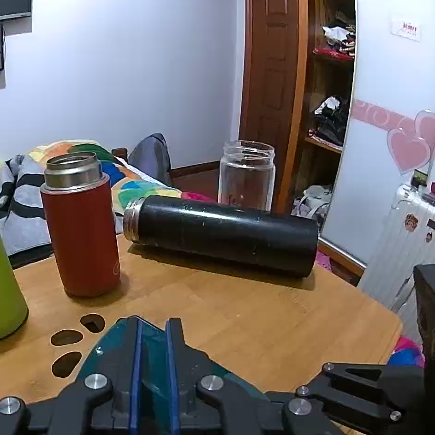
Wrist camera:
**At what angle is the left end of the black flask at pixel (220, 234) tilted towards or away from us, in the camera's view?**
5° away

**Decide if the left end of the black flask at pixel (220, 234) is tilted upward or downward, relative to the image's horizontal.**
up

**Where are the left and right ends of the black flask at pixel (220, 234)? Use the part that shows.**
(124, 216) and (316, 255)

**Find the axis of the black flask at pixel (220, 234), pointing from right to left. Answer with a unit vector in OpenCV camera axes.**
x=-0.98, y=-0.18, z=0.10

